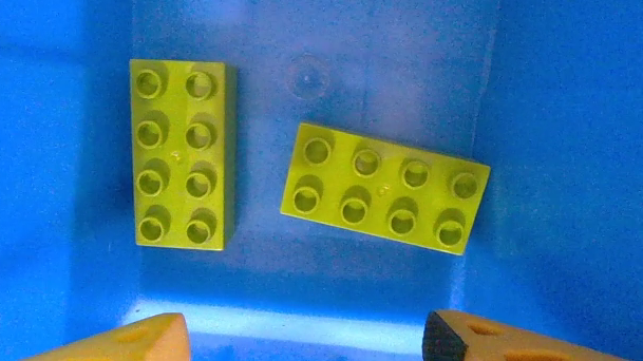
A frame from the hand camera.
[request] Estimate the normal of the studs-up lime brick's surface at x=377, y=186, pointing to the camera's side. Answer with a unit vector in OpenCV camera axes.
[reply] (-0.02, 0.17, -0.99)
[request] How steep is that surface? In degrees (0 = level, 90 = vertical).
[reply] 3 degrees
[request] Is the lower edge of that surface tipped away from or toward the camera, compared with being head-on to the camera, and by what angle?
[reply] away by 11 degrees
